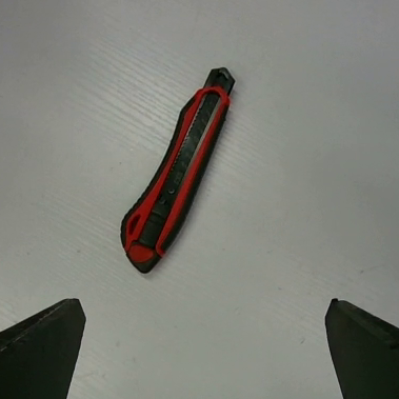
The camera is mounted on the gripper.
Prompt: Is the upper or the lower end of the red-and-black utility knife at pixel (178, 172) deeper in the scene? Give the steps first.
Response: Ends: lower (134, 269); upper (226, 69)
Axis, upper to lower (right, down, forward): x=-0.41, y=0.90, z=-0.14
Result: Upper

